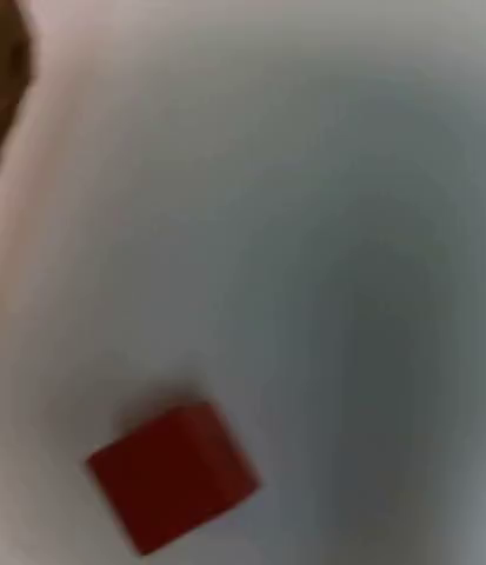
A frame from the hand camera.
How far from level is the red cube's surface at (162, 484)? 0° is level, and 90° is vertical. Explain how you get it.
Normal (right, down, forward): (-0.26, -0.14, -0.96)
Up: (-0.21, -0.19, -0.96)
Result: 4°
